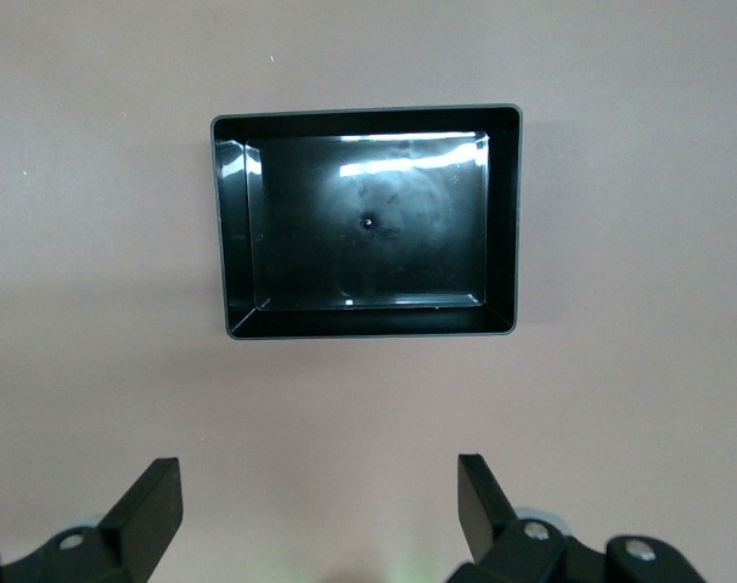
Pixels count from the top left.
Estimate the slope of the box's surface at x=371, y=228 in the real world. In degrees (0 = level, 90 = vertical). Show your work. Normal (right, down, forward): x=-0.02, y=0.18, z=-0.98
Up: x=-0.02, y=0.18, z=-0.98
Result: 0°
